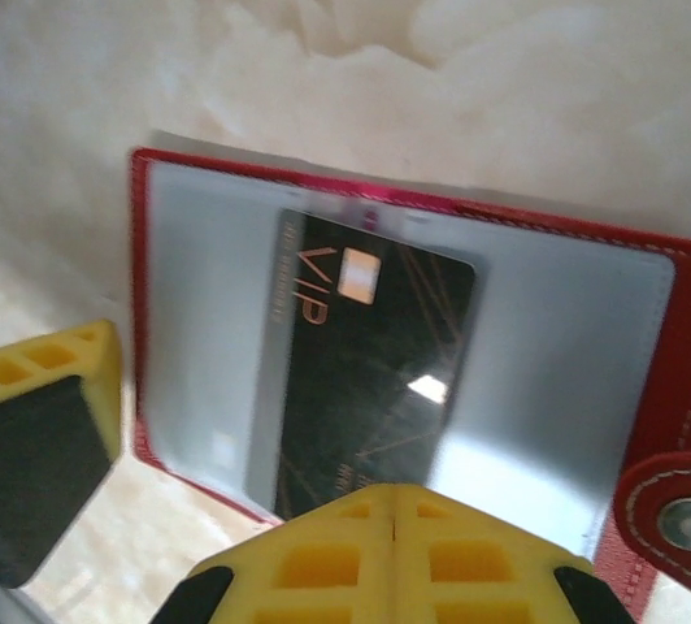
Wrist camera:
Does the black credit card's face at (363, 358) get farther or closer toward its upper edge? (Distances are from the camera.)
closer
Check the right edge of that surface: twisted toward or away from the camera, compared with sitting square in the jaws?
toward
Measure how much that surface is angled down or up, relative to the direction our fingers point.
up by 15 degrees
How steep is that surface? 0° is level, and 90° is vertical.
1 degree
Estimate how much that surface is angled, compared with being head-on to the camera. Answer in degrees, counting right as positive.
-32
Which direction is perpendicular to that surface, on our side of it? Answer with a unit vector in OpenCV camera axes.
(-0.54, 0.16, -0.83)
